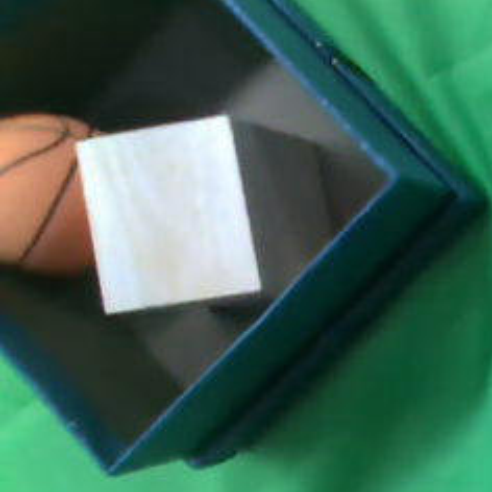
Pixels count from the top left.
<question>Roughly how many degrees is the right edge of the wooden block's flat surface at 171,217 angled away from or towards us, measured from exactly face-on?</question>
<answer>34° towards</answer>
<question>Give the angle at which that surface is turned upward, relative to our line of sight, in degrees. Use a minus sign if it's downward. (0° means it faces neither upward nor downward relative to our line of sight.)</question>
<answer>4</answer>
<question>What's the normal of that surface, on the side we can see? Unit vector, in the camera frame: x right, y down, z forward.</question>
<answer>(-0.51, -0.04, -0.86)</answer>
